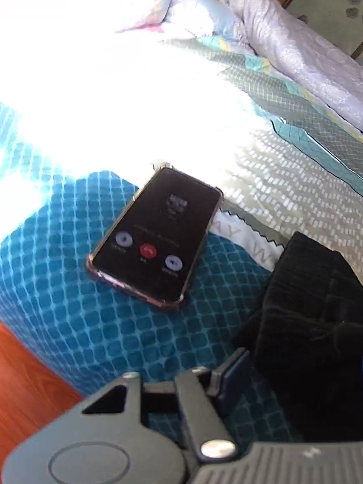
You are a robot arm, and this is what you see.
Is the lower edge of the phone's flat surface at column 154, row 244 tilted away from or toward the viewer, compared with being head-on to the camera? Toward the viewer.
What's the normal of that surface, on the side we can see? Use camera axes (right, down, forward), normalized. x=0.28, y=-0.64, z=-0.72
